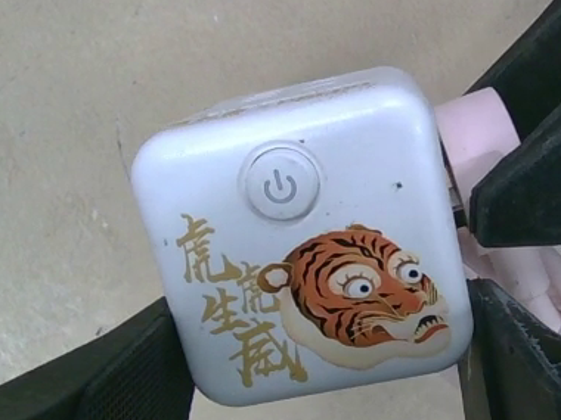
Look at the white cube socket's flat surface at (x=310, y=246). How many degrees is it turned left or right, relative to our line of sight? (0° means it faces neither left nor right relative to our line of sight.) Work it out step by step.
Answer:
Normal (right, down, forward): (-0.12, 0.28, -0.95)
Result: left by 5°
